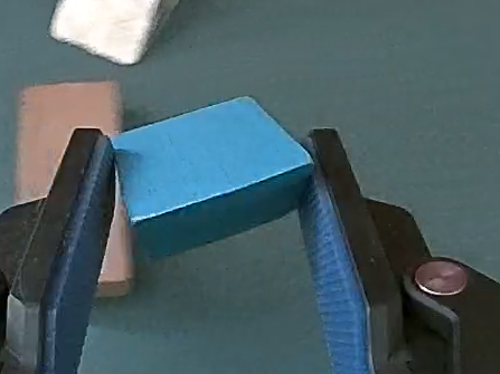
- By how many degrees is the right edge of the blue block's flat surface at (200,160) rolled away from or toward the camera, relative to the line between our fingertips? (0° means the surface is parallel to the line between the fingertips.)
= 8 degrees toward.
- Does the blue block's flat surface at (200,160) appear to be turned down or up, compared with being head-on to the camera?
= Up.
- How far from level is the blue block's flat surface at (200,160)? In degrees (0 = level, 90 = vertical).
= 28 degrees.
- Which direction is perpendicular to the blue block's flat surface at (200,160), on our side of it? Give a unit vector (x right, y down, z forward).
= [-0.11, -0.78, -0.61]
